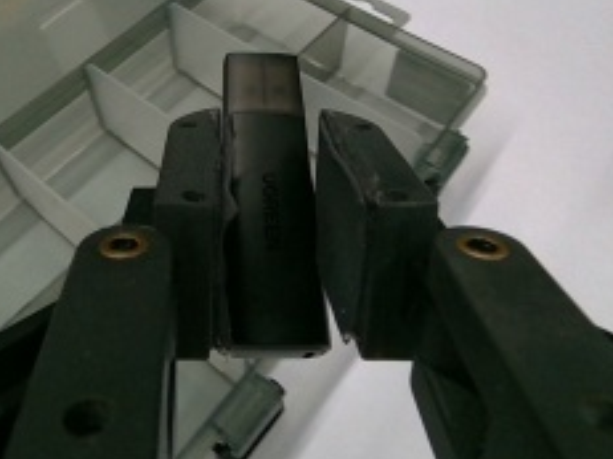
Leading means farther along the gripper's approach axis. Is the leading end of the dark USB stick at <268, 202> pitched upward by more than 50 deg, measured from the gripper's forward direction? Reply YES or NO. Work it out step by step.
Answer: Ends: upper <260, 52>; lower <276, 357>
Axis, lower to upper (right, down, forward): [-0.07, -0.89, 0.45]
Fingers: [-0.12, -0.41, 0.90]
Result: NO
